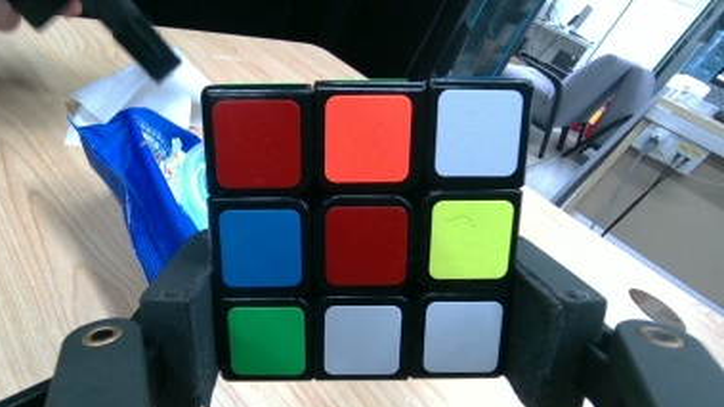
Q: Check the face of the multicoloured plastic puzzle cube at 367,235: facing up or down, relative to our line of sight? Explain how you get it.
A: Normal (right, down, forward): [0.09, 0.15, -0.98]
Result: Down
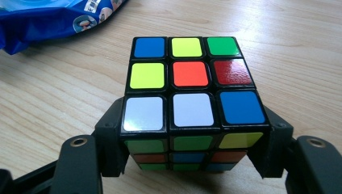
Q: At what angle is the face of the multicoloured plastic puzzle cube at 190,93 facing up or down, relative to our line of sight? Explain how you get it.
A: Normal (right, down, forward): [-0.01, -0.55, -0.83]
Result: 35 deg up
